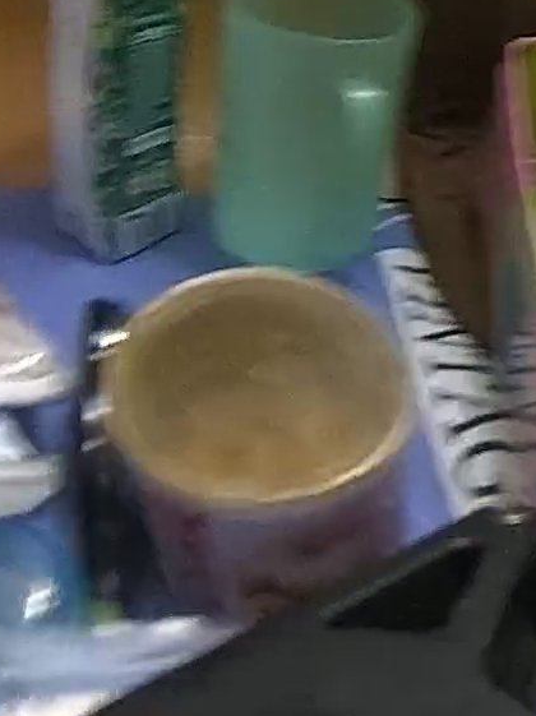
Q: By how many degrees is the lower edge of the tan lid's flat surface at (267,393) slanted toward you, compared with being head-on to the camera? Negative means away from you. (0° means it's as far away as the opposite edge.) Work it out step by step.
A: Normal (right, down, forward): [-0.04, -0.72, -0.70]
Result: 44
